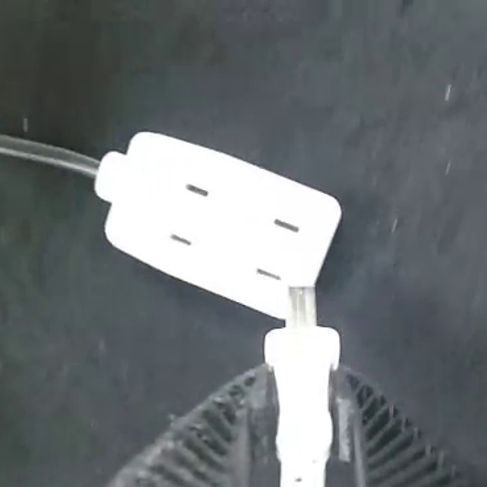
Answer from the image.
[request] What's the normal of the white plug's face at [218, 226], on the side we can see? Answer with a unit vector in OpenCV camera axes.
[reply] (-0.17, 0.15, -0.97)
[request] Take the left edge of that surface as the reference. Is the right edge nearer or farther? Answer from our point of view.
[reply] Nearer
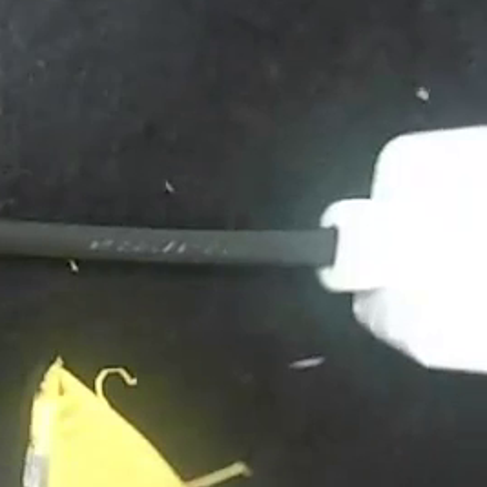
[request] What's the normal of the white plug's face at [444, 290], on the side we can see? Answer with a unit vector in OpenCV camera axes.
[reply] (-0.60, -0.07, -0.79)
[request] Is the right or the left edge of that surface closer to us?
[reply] The right edge
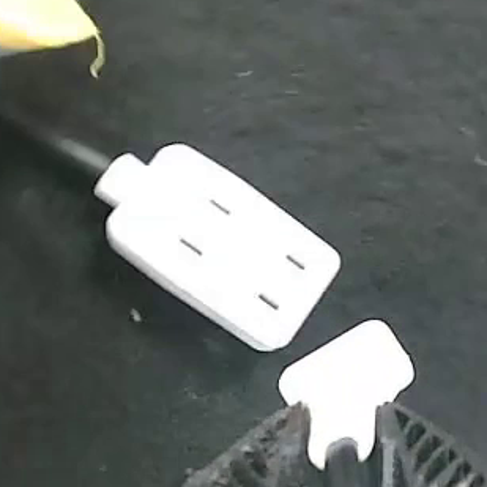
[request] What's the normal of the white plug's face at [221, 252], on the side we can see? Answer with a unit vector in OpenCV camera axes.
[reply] (0.12, -0.20, -0.97)
